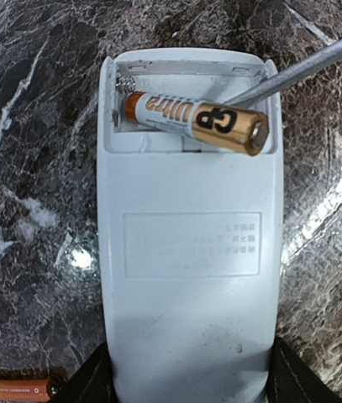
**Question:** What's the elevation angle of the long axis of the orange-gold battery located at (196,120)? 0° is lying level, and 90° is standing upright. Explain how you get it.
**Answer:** Ends: right (267,139); left (124,104)
Axis, left to right (right, down, forward): x=0.77, y=0.35, z=-0.53
Up: x=-0.08, y=0.04, z=-1.00
Result: 29°

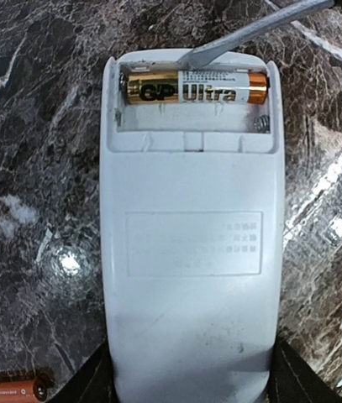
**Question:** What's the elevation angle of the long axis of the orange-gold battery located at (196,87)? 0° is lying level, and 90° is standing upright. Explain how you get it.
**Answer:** Ends: right (268,89); left (124,90)
Axis, left to right (right, down, forward): x=1.00, y=-0.02, z=-0.04
Up: x=-0.02, y=0.04, z=-1.00
Result: 1°

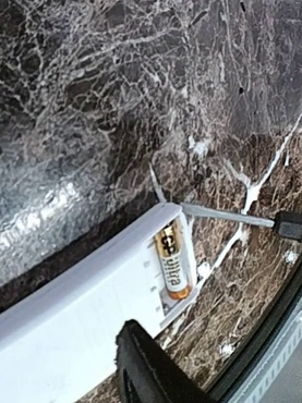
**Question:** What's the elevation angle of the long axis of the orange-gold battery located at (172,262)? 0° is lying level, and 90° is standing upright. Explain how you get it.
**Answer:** Ends: lower (180,299); upper (163,225)
Axis, upper to lower (right, down, forward): x=0.24, y=0.85, z=0.47
Up: x=0.71, y=0.17, z=-0.68
Result: 0°

